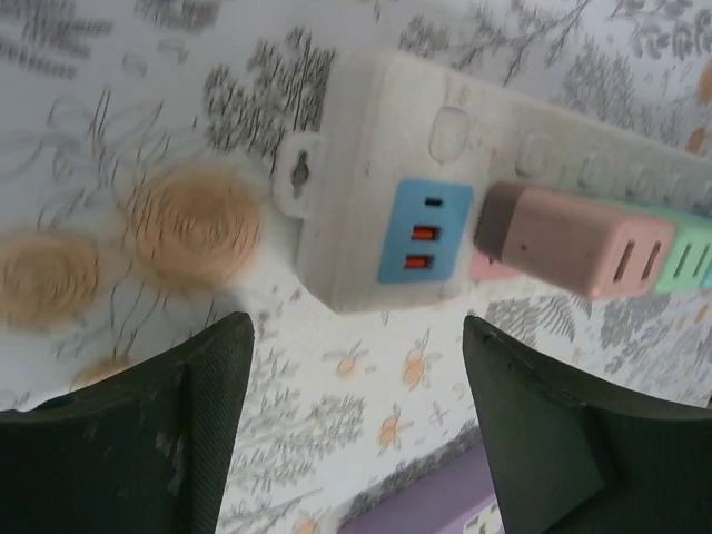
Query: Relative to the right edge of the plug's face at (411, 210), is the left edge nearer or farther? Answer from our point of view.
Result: nearer
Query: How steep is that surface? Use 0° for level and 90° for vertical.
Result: 3°
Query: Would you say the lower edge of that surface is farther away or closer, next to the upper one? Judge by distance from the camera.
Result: farther away
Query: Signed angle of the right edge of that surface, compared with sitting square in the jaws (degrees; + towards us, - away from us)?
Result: -30
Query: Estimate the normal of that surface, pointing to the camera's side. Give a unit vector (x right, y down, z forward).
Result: x=0.49, y=0.38, z=-0.79
